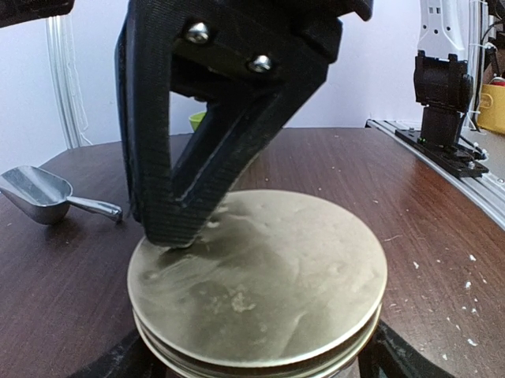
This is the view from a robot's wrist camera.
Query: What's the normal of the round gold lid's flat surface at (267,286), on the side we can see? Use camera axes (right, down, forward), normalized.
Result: x=-0.06, y=-0.86, z=-0.50
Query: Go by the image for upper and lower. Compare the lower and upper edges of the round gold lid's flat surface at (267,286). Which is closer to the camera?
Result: Lower.
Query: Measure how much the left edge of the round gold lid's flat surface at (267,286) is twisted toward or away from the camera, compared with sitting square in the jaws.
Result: 3 degrees away.
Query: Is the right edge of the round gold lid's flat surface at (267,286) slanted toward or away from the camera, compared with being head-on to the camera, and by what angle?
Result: 2 degrees toward.
